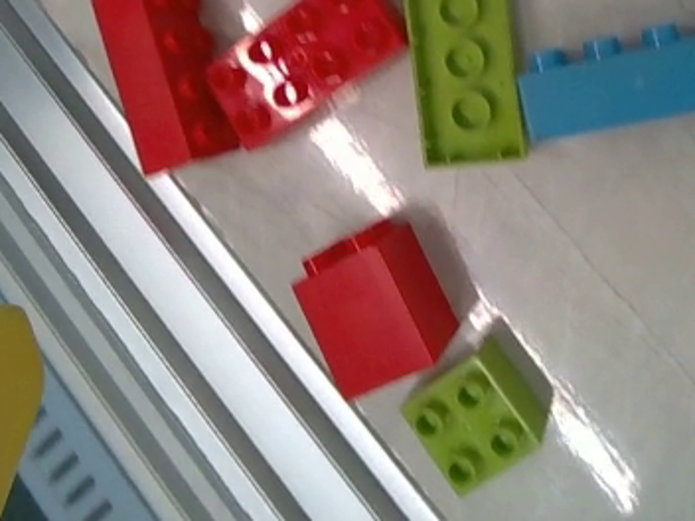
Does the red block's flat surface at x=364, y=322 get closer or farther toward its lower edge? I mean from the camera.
Farther
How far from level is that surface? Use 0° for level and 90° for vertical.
1 degree
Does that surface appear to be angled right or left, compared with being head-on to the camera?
Left
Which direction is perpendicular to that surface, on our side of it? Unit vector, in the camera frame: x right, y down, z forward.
[-0.36, 0.23, -0.91]
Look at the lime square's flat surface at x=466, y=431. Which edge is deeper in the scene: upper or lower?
Lower
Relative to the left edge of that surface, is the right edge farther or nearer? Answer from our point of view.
Nearer
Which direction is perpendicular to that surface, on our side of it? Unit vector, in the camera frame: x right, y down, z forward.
[-0.31, 0.20, -0.93]
